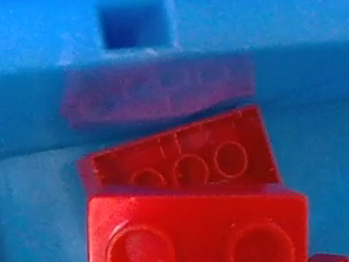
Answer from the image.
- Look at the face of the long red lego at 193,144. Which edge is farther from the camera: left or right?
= right
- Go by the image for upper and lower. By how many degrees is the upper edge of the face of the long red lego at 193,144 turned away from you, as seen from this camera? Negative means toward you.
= 7
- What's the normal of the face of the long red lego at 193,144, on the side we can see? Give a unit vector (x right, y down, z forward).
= [0.31, -0.14, -0.94]
